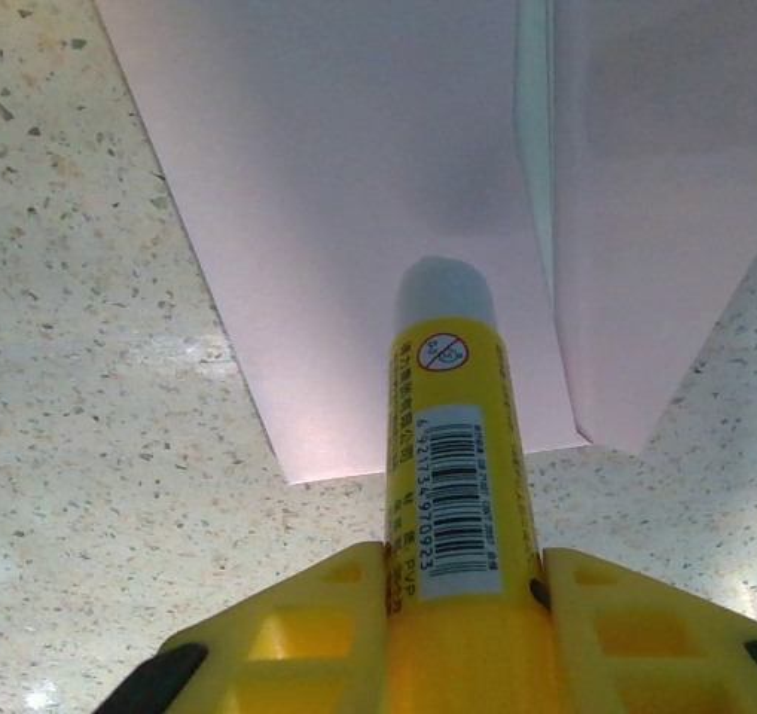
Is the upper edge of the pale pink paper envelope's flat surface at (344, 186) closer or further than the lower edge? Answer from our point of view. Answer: closer
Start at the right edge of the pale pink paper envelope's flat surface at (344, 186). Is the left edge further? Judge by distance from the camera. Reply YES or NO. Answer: YES
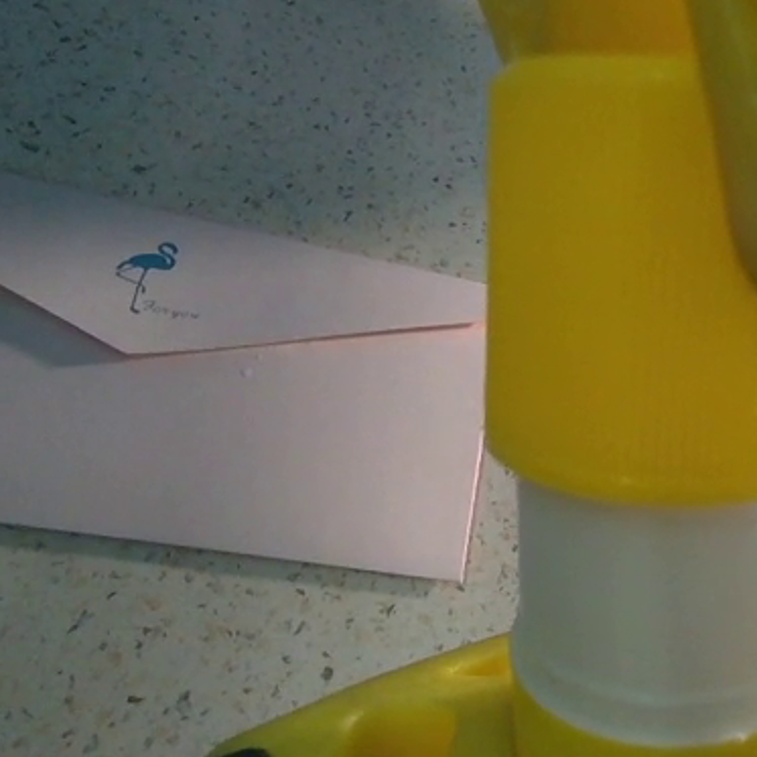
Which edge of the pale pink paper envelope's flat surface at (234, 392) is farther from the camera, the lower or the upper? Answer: the upper edge
